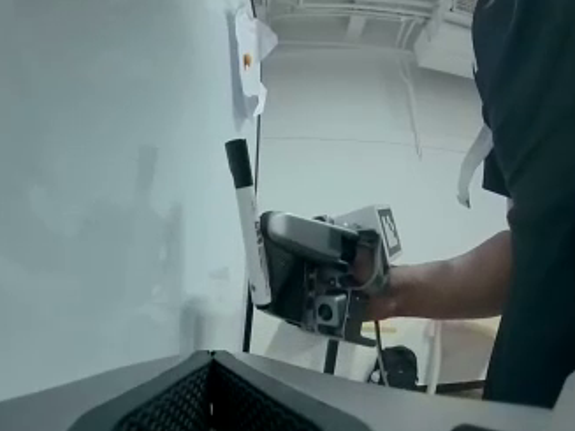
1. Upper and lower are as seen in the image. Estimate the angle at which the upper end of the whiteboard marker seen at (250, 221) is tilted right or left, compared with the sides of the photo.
10 degrees left
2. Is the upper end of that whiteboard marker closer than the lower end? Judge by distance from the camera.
Yep
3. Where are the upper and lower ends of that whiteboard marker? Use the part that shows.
(236, 139) and (264, 305)
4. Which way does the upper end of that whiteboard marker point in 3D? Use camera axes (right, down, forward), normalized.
[-0.15, -0.98, -0.14]
